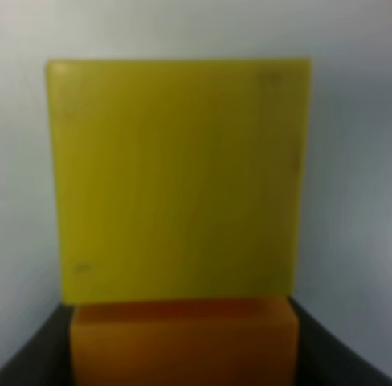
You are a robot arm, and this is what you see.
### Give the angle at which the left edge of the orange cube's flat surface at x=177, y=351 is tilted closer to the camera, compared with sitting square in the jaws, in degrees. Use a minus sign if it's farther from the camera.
1

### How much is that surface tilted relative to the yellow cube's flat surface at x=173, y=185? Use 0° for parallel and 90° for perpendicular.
4°

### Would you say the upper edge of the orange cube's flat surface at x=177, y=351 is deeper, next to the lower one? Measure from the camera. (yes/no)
no

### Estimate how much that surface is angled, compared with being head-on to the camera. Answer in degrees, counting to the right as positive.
6

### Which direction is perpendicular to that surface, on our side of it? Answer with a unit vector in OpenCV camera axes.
(0.13, 0.32, -0.94)

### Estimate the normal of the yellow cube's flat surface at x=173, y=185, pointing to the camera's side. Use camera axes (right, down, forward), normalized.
(0.18, 0.34, -0.92)

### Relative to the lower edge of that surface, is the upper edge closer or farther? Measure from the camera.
closer

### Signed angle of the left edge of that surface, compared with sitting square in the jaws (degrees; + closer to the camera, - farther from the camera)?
4

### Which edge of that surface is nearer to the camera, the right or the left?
the left edge

